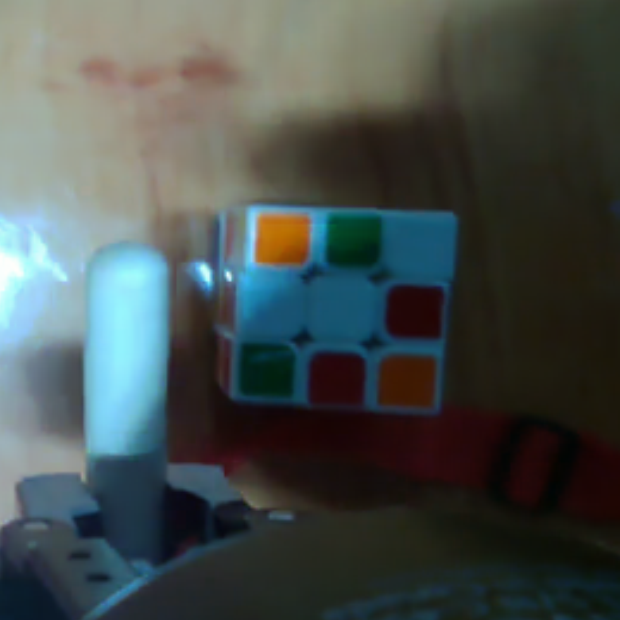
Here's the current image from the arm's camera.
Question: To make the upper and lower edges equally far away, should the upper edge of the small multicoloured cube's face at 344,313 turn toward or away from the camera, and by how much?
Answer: turn it away from the camera by 5 deg

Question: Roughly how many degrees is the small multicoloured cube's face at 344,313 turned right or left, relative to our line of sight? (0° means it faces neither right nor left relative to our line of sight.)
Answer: right by 13 deg

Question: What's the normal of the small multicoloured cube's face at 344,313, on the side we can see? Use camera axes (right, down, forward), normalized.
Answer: (0.19, 0.08, -0.98)

